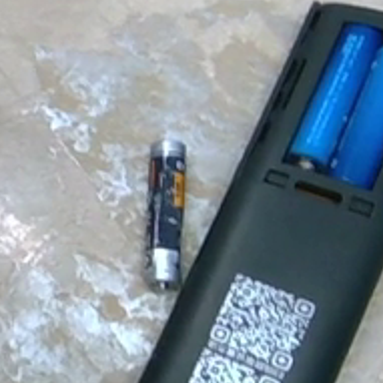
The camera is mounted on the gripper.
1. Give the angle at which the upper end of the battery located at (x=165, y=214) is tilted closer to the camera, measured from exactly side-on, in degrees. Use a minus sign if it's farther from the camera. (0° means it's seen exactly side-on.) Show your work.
Ends: upper (x=170, y=139); lower (x=160, y=290)
Axis, lower to upper (right, down, forward): [0.05, -0.94, 0.34]
Result: -18
